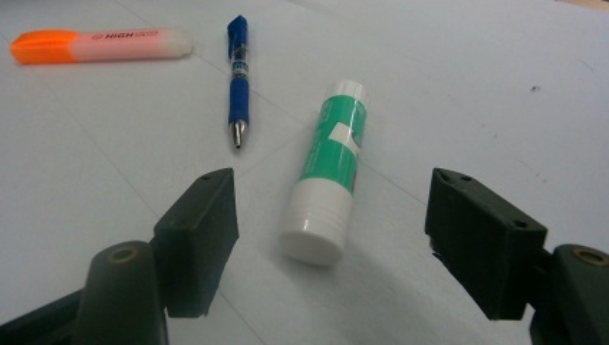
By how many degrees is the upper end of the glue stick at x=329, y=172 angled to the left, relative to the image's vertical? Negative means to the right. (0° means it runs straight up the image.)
-11
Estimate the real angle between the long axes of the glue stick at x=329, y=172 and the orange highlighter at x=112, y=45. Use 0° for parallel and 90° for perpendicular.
74 deg
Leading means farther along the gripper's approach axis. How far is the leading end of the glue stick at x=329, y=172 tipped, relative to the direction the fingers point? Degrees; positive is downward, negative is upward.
-34
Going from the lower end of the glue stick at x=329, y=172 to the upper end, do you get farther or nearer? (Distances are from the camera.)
farther
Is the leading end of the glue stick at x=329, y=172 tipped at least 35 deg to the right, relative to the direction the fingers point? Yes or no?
no
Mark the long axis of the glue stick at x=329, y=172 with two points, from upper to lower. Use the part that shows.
x=347, y=80 and x=310, y=263
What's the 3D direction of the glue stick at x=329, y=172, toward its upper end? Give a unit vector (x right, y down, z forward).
x=0.20, y=-0.76, z=0.62
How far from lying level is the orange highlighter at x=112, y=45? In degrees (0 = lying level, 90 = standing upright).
0 deg
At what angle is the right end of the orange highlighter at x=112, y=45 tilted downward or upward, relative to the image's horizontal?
up by 2 deg
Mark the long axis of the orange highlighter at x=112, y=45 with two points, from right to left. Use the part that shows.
x=193, y=42 and x=9, y=48
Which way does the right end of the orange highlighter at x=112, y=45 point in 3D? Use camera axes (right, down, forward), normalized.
x=1.00, y=-0.05, z=0.06
